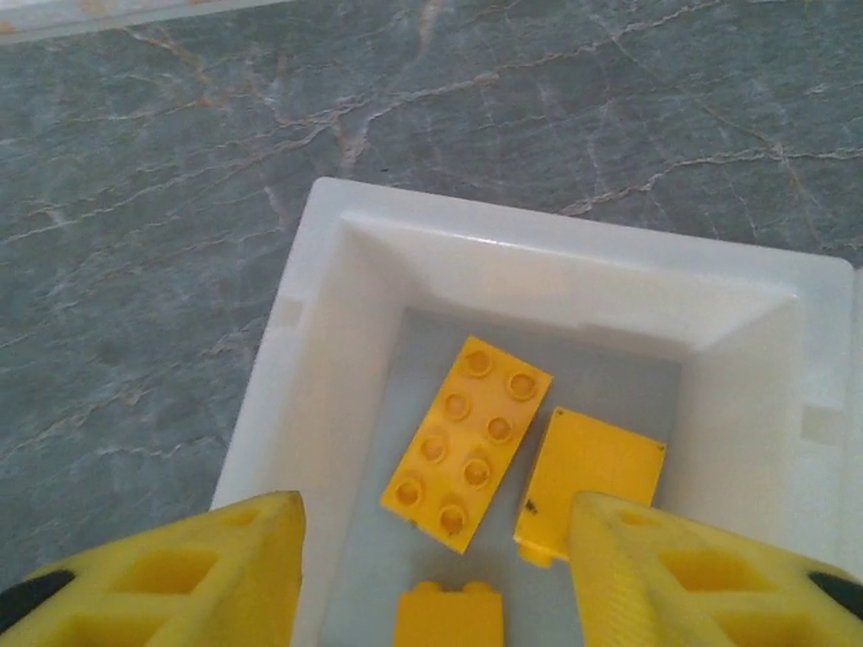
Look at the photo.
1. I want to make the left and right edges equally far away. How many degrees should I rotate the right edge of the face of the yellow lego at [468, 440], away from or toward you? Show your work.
Normal (right, down, forward): x=-0.11, y=-0.25, z=-0.96
Result: turn it 3 degrees away from me
